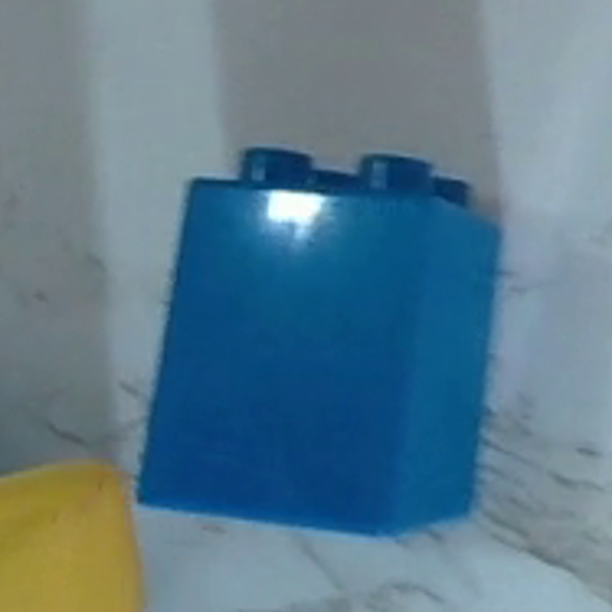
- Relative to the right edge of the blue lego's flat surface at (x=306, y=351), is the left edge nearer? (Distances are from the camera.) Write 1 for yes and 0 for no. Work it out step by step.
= Normal (right, down, forward): (-0.40, -0.09, -0.91)
Result: 0
